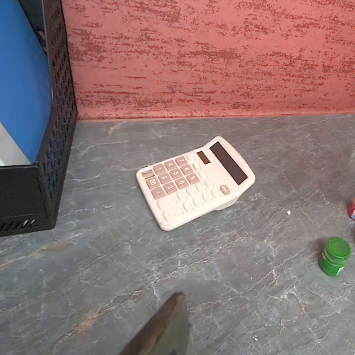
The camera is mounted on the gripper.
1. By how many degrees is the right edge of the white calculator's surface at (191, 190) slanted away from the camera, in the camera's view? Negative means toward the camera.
-7
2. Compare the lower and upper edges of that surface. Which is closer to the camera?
The lower edge.
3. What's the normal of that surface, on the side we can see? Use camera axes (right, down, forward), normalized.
[-0.11, -0.71, -0.69]
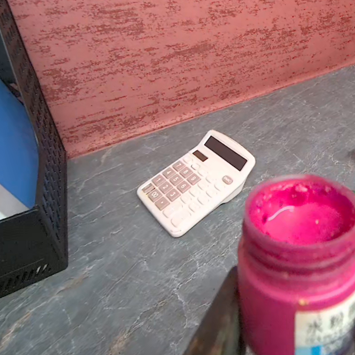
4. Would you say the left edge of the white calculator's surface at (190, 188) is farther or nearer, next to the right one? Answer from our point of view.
Farther.
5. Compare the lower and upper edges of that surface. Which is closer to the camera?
The lower edge.
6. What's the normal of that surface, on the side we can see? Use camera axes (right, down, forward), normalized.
[-0.34, -0.68, -0.65]
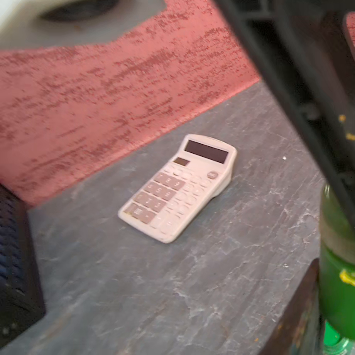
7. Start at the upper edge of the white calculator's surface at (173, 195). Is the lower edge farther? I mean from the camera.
No.
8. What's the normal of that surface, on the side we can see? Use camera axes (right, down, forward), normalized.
[-0.55, -0.59, -0.59]
